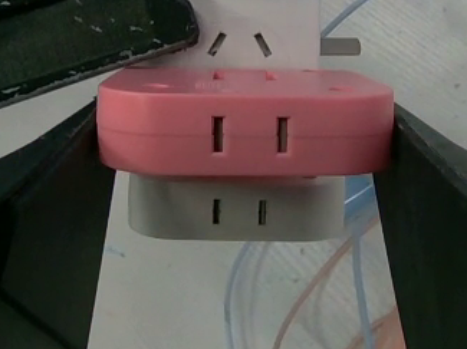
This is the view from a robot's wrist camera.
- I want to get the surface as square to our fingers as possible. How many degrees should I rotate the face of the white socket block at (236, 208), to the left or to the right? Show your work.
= Normal (right, down, forward): (-0.03, 0.33, -0.94)
Fingers: (0.02, -0.89, 0.45)
Result: Turn it 1° left.
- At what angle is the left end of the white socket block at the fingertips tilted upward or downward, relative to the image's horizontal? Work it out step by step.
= Ends: left (127, 207); right (344, 214)
Result: 2° up.
